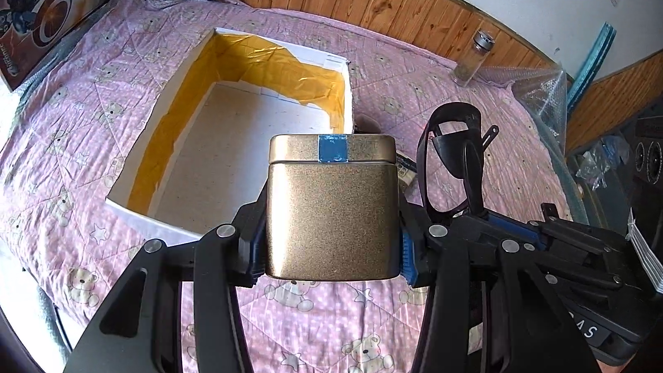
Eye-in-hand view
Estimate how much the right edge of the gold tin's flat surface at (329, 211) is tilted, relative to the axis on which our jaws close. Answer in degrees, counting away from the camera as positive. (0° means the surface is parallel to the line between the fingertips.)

-1

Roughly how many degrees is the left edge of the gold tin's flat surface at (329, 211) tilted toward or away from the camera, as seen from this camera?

1° away.

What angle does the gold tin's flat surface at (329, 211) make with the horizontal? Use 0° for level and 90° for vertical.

29°.

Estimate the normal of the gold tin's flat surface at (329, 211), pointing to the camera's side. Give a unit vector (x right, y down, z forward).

[0.00, -0.07, -1.00]

